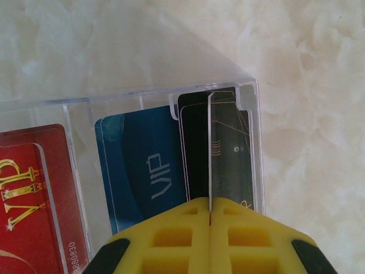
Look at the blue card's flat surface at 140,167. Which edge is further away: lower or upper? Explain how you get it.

Normal (right, down, forward): [0.56, 0.14, -0.82]
Result: lower

